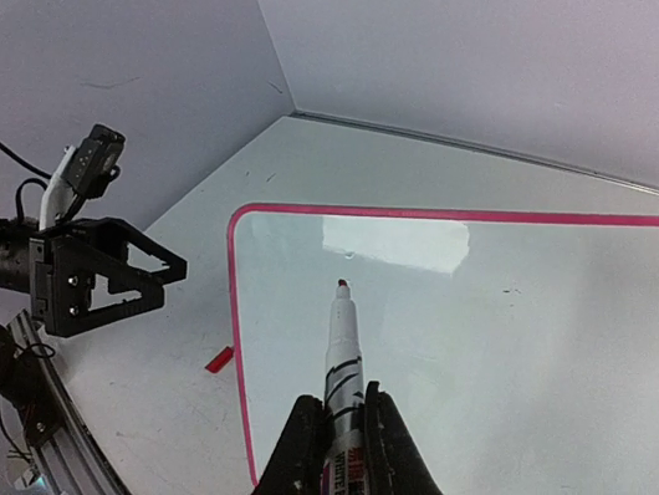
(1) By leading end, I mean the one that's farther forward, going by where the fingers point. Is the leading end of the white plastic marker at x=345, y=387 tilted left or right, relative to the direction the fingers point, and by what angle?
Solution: 1° right
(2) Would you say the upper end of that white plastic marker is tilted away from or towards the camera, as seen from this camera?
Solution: Away from the camera
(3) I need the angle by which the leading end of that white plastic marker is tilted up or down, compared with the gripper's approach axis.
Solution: 5° down
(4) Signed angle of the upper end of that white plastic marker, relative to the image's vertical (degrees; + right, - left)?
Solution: 1
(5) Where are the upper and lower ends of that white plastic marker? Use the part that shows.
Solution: x=346, y=280 and x=343, y=494
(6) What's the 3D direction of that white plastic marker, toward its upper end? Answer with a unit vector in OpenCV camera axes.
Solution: [0.04, -0.48, 0.88]
